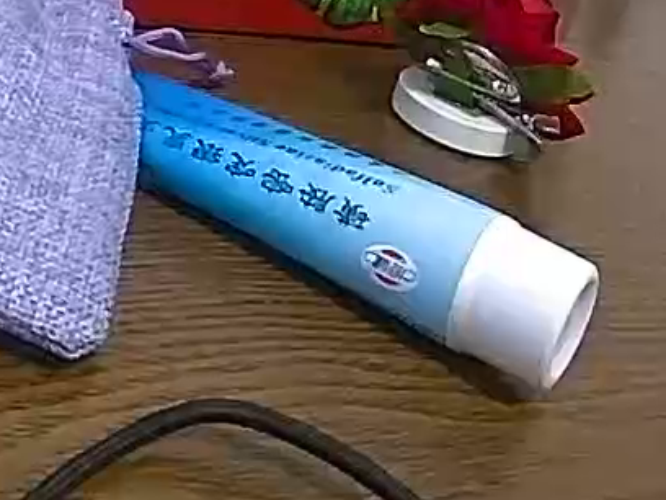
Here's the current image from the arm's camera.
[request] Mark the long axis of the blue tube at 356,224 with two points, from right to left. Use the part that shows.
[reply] 583,342 and 121,117
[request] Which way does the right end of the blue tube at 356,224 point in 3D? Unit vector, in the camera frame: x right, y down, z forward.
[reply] x=0.85, y=0.40, z=-0.35
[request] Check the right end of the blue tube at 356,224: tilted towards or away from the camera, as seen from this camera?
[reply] towards
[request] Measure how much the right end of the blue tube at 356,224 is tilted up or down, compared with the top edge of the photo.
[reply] 26 degrees down
